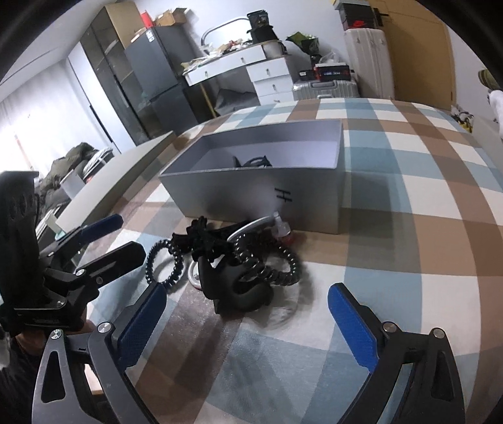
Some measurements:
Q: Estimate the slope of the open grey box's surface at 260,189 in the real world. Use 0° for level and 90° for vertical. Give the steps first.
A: Normal (right, down, forward): [-0.38, 0.69, -0.61]
Up: [-0.29, -0.70, -0.65]
Result: 89 degrees
